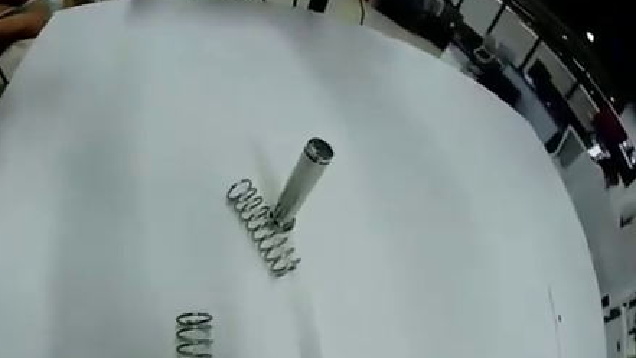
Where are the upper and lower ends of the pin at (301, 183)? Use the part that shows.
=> (325, 142) and (276, 223)
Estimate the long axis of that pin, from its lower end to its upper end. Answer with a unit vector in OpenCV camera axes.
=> [0.40, -0.59, -0.70]
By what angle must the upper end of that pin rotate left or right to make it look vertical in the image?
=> turn it 31° left
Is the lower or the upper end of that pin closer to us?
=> upper
